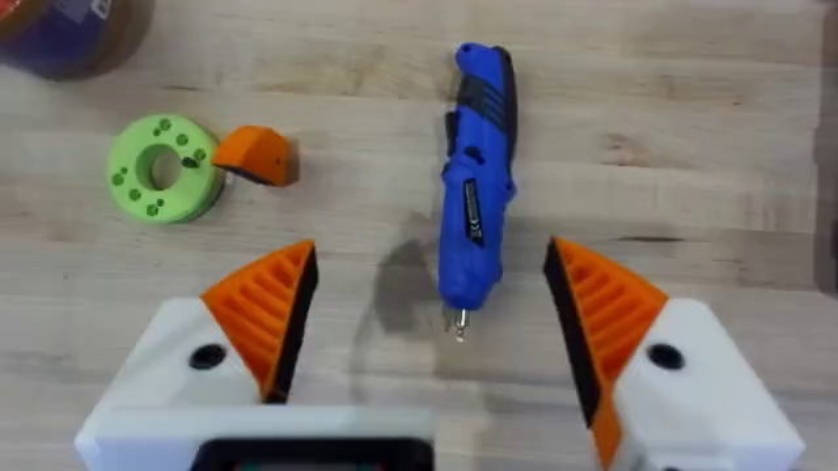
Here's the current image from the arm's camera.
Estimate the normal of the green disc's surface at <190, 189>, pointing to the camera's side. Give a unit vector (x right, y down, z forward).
x=-0.05, y=-0.06, z=-1.00
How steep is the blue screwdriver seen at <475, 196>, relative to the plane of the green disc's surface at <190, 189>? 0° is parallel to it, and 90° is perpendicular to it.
3°
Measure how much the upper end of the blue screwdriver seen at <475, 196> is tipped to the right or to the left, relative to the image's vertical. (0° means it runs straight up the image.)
7° to the right
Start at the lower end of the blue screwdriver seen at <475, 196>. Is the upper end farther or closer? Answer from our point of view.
farther
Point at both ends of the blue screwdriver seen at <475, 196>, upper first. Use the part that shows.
<494, 45> and <456, 340>
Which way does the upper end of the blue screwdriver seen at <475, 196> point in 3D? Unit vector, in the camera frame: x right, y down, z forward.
x=0.14, y=-0.99, z=0.10
